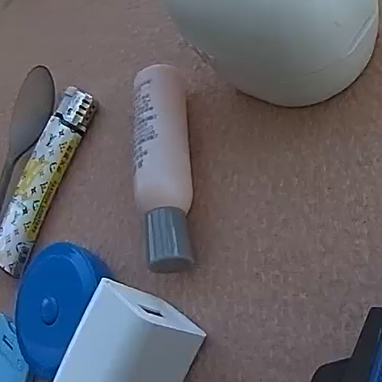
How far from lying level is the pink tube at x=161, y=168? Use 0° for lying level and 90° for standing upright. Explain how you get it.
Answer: Ends: upper x=159, y=64; lower x=171, y=271
Axis, lower to upper (right, down, forward): [-0.10, -0.92, 0.37]
Up: [-0.53, -0.37, -0.76]
Result: 6°
